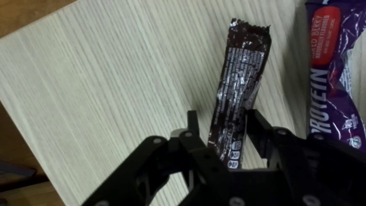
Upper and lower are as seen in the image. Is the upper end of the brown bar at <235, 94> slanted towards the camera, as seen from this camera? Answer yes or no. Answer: Yes.
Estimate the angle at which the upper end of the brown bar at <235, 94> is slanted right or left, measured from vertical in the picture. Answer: 14 degrees right.
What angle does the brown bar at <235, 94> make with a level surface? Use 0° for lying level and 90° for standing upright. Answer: 1 degree.
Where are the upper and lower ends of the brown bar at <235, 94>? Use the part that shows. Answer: <253, 19> and <218, 165>
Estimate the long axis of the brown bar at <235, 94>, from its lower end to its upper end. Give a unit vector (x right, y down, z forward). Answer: x=0.16, y=-0.95, z=-0.29
